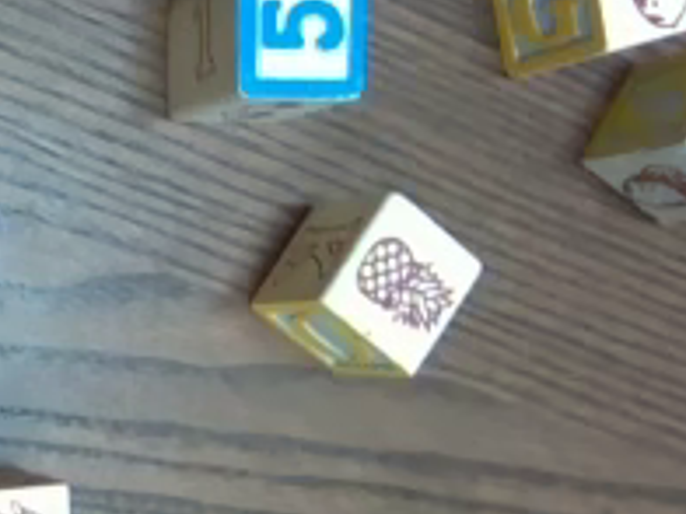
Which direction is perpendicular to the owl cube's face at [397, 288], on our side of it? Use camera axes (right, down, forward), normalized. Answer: [0.58, -0.05, -0.82]
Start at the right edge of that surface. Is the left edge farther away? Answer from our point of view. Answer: no
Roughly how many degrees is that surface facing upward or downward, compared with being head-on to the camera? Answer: up by 2°
